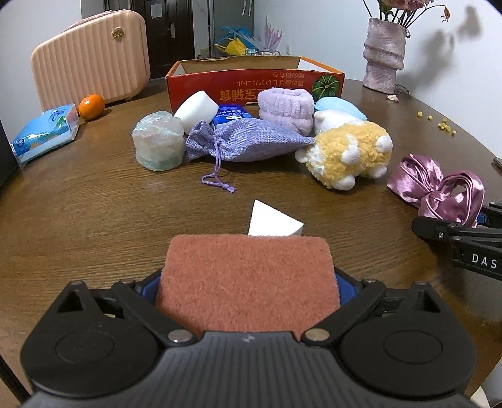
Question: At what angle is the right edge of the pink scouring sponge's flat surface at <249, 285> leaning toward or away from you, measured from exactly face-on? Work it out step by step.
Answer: Normal (right, down, forward): (0.02, -0.73, -0.68)
Result: away by 1 degree

